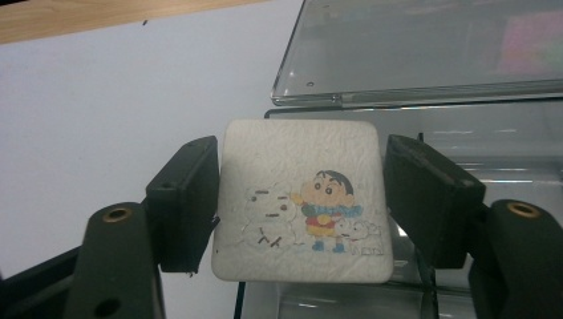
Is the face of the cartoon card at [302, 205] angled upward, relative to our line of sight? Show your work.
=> Normal (right, down, forward): [0.00, -0.39, -0.92]
Result: yes
